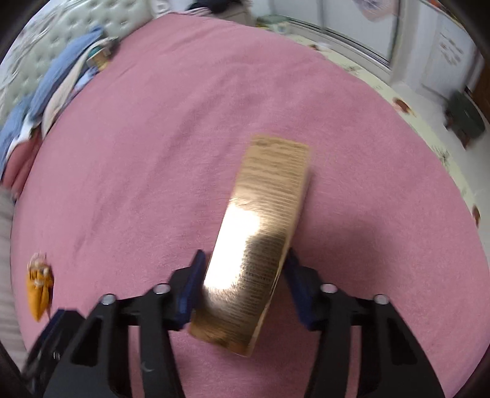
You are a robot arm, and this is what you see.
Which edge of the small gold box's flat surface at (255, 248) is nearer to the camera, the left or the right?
right
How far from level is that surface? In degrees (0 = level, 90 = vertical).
1°
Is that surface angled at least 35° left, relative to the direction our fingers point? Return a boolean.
false
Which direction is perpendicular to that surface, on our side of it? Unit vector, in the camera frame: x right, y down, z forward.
x=-0.23, y=-0.31, z=-0.92
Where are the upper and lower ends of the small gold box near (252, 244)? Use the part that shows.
(280, 137) and (221, 349)
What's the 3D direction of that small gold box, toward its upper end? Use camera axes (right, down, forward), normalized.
x=0.27, y=-0.93, z=0.24
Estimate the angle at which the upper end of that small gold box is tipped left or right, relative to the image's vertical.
right by 16°
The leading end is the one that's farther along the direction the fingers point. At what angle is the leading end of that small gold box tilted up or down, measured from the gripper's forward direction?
up by 63°
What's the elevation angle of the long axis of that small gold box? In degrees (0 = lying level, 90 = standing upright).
1°
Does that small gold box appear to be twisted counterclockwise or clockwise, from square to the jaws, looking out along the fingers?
clockwise
